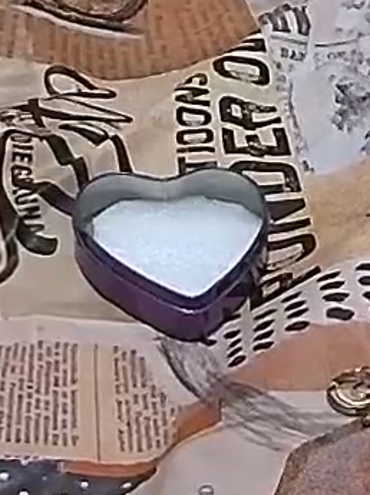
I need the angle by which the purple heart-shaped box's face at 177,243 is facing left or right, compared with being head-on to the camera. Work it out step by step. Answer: Normal (right, down, forward): [-0.02, -0.74, -0.67]
Result: 2° left
